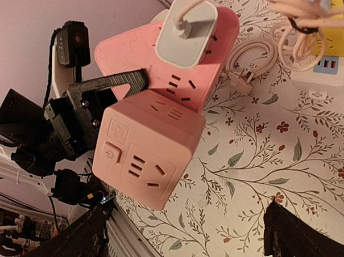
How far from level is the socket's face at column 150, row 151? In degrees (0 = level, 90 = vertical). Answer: 53 deg
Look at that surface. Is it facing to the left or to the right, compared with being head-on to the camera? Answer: to the left
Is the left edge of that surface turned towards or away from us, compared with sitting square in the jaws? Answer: away from us
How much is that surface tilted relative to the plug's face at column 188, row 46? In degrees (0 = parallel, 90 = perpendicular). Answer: 3 deg
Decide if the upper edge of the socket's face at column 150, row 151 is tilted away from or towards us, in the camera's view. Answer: towards us
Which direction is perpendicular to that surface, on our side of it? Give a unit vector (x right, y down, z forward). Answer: [-0.25, 0.34, -0.91]
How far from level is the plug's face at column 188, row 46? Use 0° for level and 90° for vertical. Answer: 56 deg
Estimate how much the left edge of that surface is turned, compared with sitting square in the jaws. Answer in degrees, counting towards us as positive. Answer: -9
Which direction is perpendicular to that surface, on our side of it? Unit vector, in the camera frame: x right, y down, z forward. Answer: [-0.21, 0.39, -0.90]
